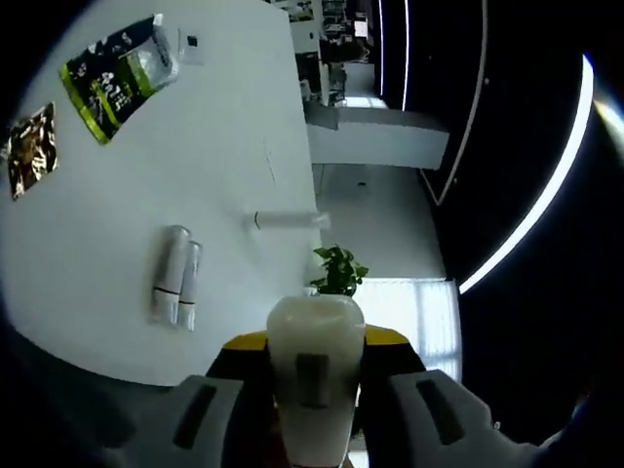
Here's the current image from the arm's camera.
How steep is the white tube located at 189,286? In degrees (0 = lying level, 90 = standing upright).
2°
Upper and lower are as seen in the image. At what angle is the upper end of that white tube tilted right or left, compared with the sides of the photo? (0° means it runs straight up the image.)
right by 8°
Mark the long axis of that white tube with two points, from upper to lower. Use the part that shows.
197,242 and 185,330
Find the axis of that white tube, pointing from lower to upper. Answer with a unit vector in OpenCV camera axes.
x=0.11, y=-0.95, z=0.30
